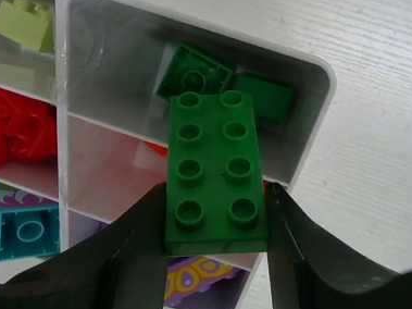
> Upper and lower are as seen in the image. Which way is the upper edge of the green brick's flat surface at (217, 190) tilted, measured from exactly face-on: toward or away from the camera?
away
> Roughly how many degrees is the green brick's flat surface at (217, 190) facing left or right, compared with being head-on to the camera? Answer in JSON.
{"direction": "left", "degrees": 3}
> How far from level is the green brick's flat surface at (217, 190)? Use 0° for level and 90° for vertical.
52°
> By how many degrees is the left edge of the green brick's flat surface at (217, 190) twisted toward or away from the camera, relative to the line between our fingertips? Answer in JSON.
{"direction": "none", "degrees": 0}
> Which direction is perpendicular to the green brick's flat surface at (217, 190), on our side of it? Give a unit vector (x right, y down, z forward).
(-0.06, -0.64, -0.76)
